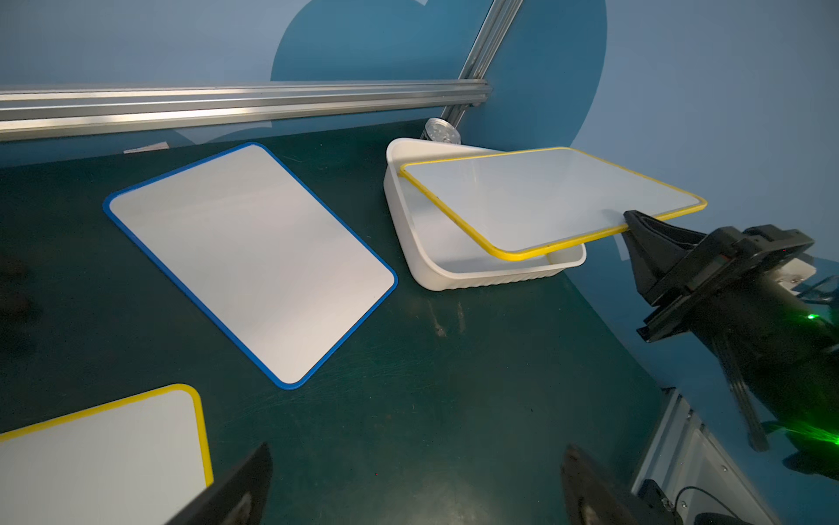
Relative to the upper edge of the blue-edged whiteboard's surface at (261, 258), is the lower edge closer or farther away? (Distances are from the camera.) Closer.
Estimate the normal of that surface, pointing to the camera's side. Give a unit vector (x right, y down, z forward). (0.38, -0.49, -0.78)
